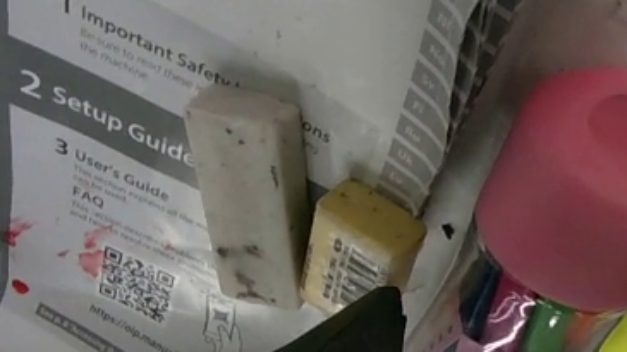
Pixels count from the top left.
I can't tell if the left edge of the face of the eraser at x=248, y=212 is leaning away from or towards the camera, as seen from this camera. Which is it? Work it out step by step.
Normal (right, down, forward): x=-0.39, y=0.56, z=-0.73
Result: away
